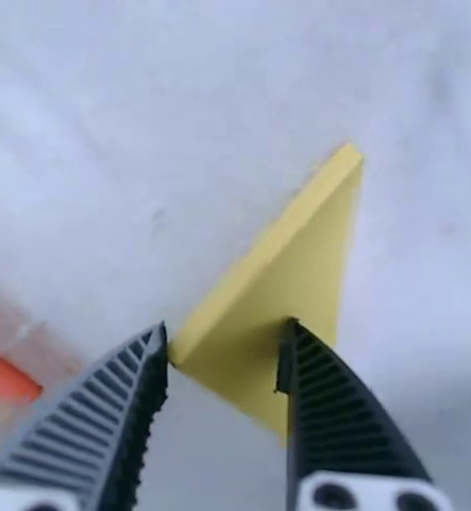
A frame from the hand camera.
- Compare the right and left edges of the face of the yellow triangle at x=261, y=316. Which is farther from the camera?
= The right edge
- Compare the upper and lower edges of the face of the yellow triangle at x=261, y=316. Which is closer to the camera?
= The upper edge
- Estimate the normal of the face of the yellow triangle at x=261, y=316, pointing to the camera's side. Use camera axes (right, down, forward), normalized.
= [0.42, 0.37, -0.83]
